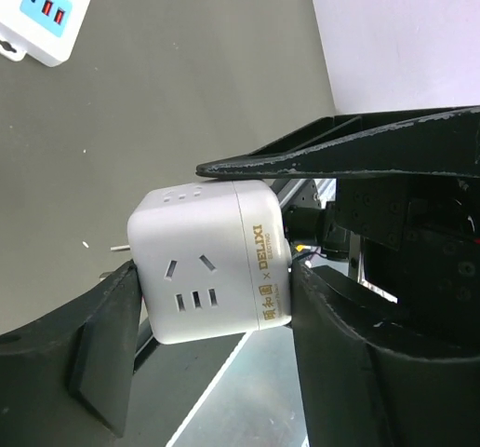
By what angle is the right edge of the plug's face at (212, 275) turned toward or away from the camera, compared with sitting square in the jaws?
Away from the camera by 1°

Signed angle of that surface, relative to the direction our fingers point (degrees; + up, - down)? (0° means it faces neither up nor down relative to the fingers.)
40

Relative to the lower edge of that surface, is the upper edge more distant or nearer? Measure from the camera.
Nearer

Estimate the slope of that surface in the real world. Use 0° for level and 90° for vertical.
46°

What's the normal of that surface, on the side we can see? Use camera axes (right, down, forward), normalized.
(0.07, 0.17, -0.98)

